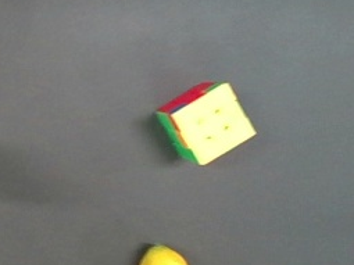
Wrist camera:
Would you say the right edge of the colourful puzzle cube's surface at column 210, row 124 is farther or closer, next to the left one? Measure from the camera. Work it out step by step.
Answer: Normal (right, down, forward): [0.22, 0.09, -0.97]
Result: Farther.
